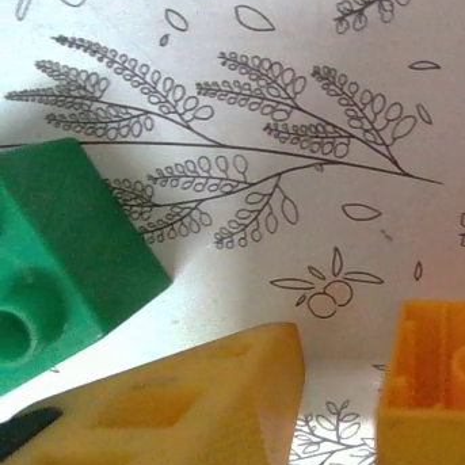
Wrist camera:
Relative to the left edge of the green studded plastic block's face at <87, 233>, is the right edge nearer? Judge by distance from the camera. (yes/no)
no
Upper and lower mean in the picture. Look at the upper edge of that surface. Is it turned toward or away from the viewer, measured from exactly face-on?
away
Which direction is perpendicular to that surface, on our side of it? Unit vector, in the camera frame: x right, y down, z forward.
[0.75, -0.44, -0.49]
